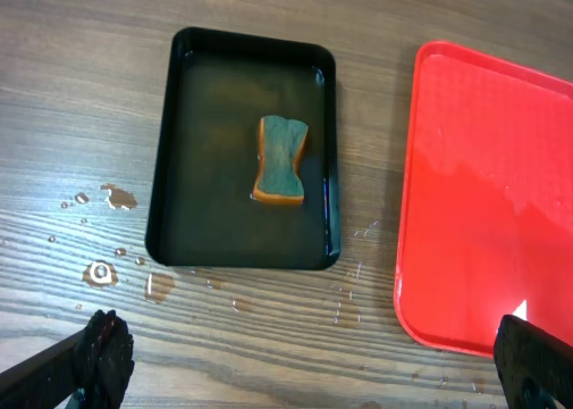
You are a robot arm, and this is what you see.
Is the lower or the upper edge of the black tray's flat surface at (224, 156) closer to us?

The lower edge

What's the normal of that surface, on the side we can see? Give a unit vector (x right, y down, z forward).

[0.15, -0.28, -0.95]

